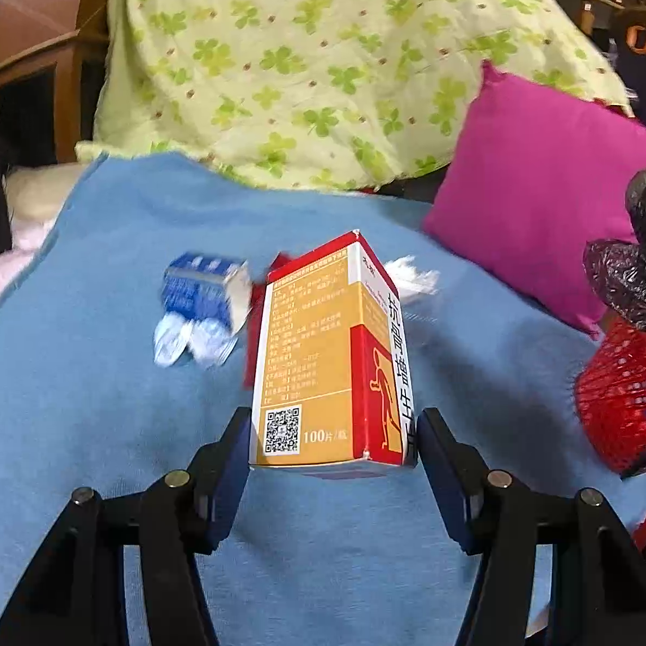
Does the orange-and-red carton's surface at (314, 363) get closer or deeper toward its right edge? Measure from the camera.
Closer.
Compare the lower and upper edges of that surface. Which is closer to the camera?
Lower.
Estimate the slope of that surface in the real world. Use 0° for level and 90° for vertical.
43 degrees.
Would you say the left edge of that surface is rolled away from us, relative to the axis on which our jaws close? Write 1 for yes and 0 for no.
1
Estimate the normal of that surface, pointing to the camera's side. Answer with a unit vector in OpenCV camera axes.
x=-0.55, y=-0.49, z=-0.68
